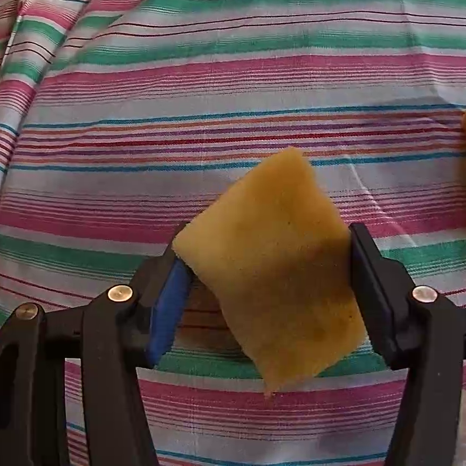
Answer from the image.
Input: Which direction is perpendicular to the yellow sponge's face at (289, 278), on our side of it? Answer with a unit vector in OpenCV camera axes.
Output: [-0.04, 0.03, -1.00]
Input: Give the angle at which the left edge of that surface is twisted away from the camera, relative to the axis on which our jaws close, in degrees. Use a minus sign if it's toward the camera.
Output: -4
